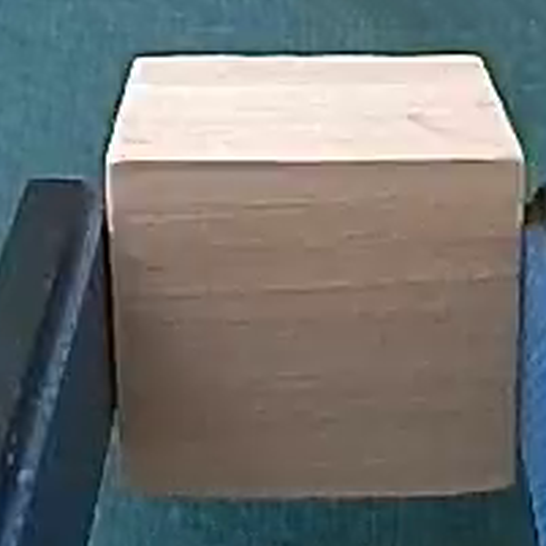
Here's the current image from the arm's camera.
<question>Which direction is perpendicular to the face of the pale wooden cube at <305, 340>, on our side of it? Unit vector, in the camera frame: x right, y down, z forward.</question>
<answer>x=0.03, y=0.44, z=-0.90</answer>
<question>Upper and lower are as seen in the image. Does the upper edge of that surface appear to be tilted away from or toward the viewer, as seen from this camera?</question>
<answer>Toward.</answer>
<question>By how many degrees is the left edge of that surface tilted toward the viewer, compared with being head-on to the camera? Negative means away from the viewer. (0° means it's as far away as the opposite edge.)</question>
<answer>3</answer>
